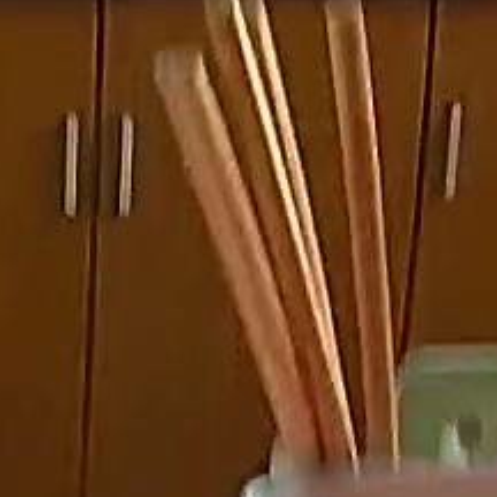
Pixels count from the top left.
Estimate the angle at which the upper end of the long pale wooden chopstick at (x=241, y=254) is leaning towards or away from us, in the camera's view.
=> 38° towards us
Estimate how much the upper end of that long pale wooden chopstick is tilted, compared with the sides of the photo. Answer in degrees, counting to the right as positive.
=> -18
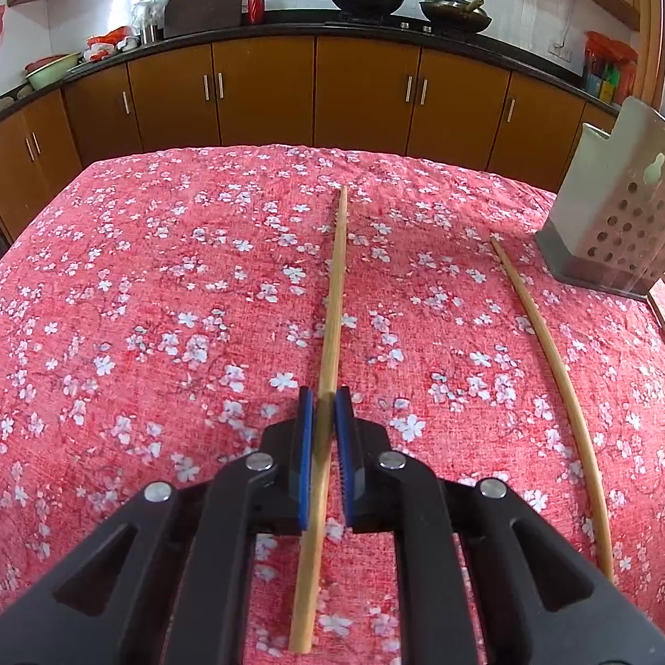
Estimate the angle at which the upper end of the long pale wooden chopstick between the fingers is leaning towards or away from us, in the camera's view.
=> 36° away from us
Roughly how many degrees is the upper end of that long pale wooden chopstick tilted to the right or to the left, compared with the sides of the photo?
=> 5° to the right
